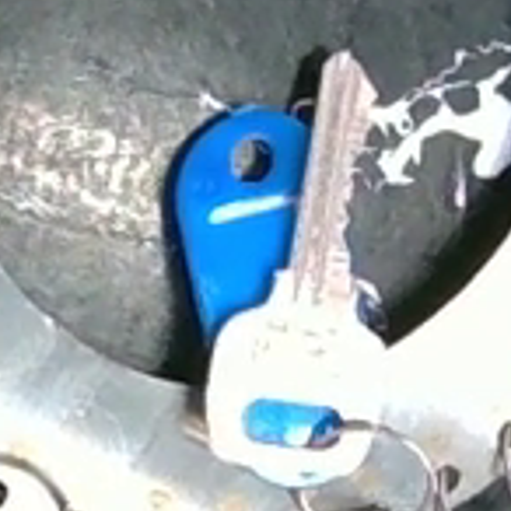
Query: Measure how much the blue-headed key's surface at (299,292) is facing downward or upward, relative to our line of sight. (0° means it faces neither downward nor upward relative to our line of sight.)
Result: Up by 1 deg.
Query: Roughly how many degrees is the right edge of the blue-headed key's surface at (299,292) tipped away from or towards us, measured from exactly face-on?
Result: Away by 22 deg.
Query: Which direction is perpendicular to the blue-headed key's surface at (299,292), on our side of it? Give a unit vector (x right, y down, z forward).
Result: x=0.35, y=-0.04, z=-0.94
